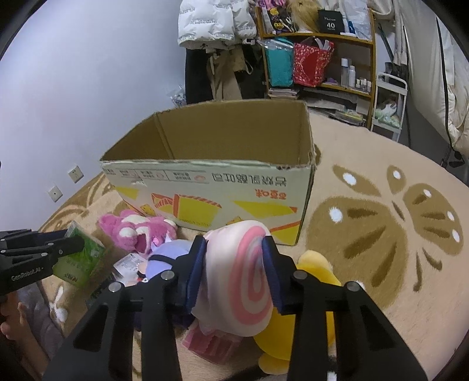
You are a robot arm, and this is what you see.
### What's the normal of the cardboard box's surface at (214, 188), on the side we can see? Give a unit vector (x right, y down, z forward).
(-0.26, 0.73, -0.63)

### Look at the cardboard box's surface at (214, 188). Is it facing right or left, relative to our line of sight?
left

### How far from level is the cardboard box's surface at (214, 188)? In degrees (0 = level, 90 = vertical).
85 degrees

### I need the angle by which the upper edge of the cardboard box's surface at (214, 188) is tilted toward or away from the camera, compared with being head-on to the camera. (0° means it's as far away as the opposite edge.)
50 degrees toward

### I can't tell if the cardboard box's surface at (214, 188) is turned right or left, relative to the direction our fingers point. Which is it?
left

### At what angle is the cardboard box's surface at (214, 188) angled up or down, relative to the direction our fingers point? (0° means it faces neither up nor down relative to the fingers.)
36 degrees down

